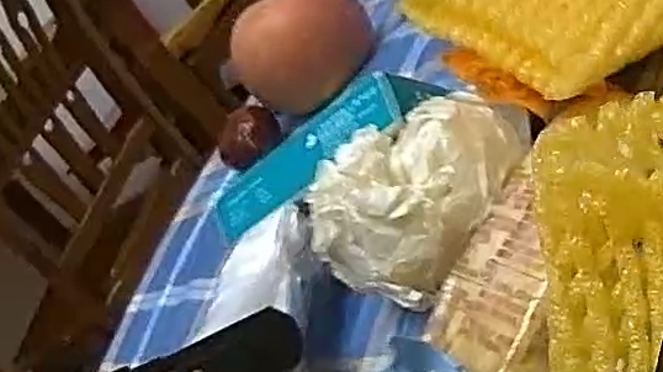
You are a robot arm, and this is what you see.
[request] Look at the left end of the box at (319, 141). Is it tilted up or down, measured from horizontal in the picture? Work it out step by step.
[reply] Ends: left (218, 225); right (425, 62)
Result: down
